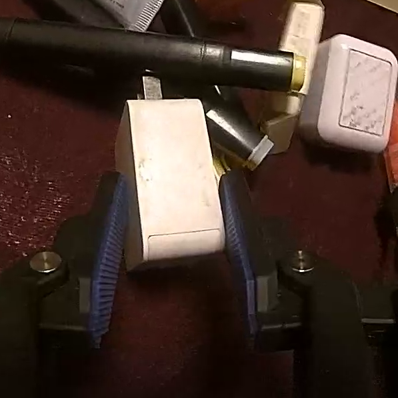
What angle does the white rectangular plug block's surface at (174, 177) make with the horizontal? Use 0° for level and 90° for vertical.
4 degrees
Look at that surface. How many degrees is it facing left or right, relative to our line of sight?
11 degrees right
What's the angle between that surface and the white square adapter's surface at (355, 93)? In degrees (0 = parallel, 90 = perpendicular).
18 degrees
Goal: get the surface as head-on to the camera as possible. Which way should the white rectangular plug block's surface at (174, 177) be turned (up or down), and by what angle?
turn it 16 degrees down
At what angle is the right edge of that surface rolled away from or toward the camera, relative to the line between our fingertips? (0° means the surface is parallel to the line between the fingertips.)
9 degrees away
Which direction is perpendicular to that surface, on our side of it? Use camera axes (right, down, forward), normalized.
(0.24, -0.23, -0.94)
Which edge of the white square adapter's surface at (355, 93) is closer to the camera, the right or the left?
left
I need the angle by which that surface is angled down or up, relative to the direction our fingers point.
28 degrees up
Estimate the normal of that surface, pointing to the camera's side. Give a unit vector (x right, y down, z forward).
(0.14, 0.06, -0.99)
